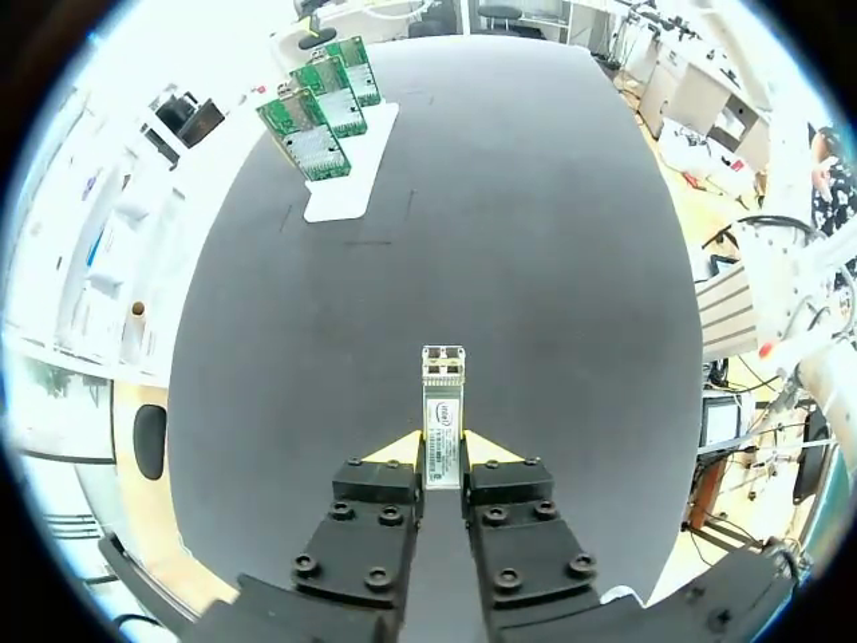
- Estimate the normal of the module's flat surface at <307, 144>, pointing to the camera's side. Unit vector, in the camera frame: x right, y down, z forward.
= [-0.06, 0.96, -0.28]
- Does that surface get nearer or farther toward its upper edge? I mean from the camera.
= Nearer
